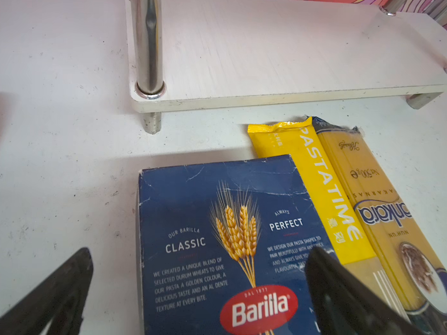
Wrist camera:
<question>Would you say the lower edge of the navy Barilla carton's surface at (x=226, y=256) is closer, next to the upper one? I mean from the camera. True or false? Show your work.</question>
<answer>Normal (right, down, forward): (0.24, -0.48, -0.84)
Result: true</answer>
